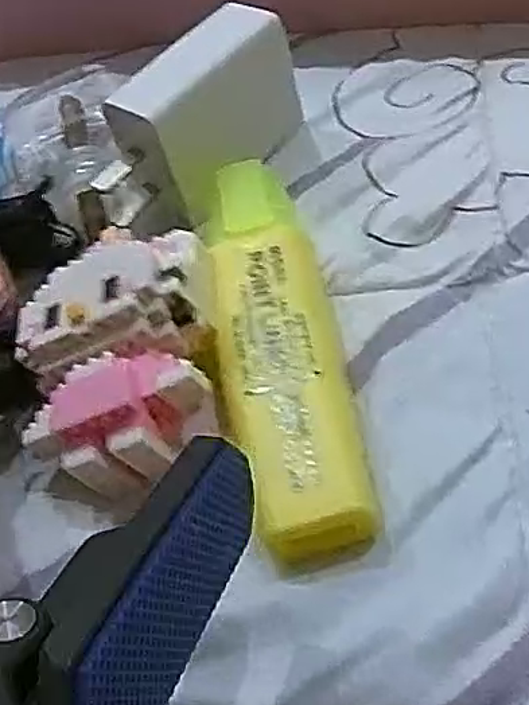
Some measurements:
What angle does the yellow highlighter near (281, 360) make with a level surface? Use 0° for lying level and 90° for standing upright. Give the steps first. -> Ends: upper (246, 160); lower (327, 557)
Axis, lower to upper (right, down, forward): x=-0.13, y=-0.74, z=0.66
Up: x=-0.30, y=-0.64, z=-0.71
Result: 3 deg
